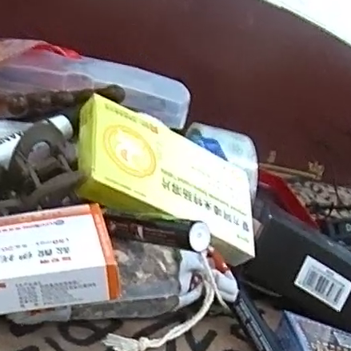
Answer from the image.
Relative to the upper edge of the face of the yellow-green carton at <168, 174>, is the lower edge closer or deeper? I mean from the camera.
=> Closer.
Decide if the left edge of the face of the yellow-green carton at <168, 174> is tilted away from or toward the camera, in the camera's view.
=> Toward.
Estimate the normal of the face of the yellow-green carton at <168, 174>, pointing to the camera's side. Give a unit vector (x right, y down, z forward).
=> (0.62, -0.48, -0.62)
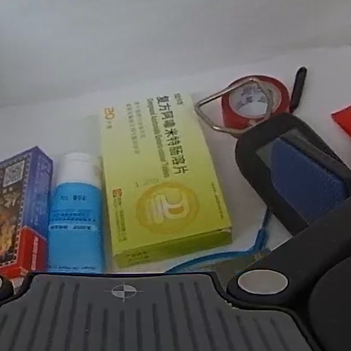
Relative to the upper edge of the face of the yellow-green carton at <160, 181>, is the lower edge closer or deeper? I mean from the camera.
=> Closer.
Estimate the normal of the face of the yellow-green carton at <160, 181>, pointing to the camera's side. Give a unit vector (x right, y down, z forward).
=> (-0.13, -0.59, -0.80)
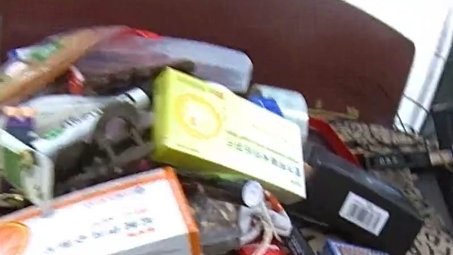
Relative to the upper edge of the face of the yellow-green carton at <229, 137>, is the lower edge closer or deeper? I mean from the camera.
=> Closer.
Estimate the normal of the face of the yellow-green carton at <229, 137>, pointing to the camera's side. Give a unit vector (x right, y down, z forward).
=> (0.58, -0.48, -0.66)
